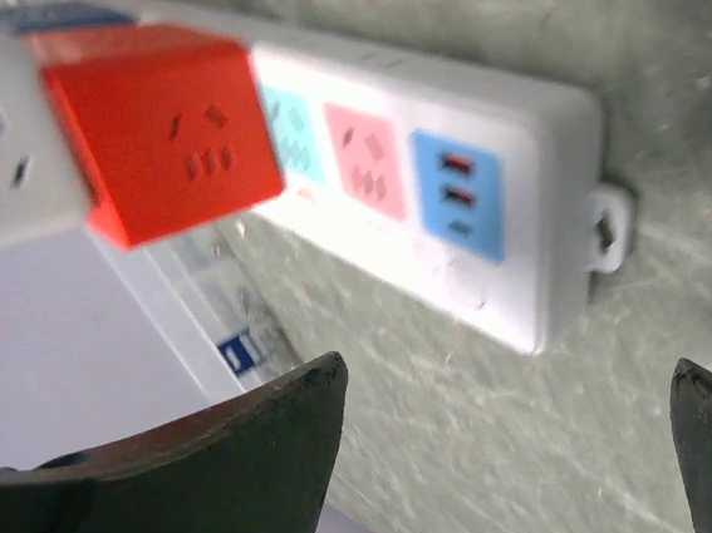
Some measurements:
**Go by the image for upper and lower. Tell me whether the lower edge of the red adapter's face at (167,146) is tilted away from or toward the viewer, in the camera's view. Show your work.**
Normal (right, down, forward): (0.62, 0.31, -0.72)
Result: Away from the viewer.

